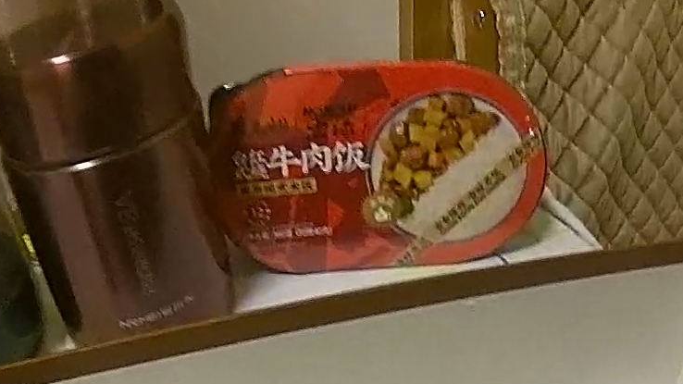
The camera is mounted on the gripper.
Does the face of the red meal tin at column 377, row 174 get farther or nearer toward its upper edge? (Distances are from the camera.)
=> Nearer
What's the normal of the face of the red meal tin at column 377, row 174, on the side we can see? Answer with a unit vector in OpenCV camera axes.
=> [-0.02, 0.26, -0.97]
